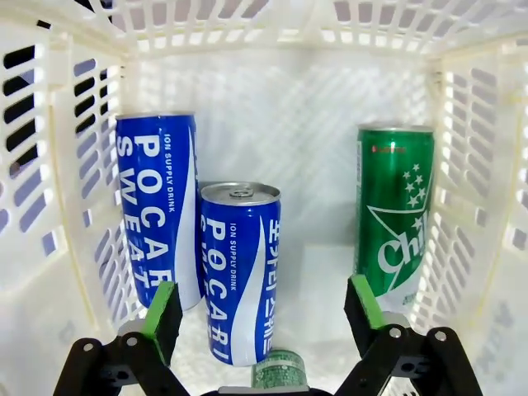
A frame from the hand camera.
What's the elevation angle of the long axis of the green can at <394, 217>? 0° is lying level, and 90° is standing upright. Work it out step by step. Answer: Ends: lower <384, 311>; upper <396, 124>
Axis, upper to lower (right, down, forward): (0.08, 0.95, 0.29)
Up: (0.01, 0.28, -0.96)
Result: 0 degrees
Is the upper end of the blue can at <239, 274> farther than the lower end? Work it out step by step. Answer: Ends: upper <240, 182>; lower <241, 365>
Axis, lower to upper (right, down, forward): (0.03, -0.96, -0.27)
Result: no
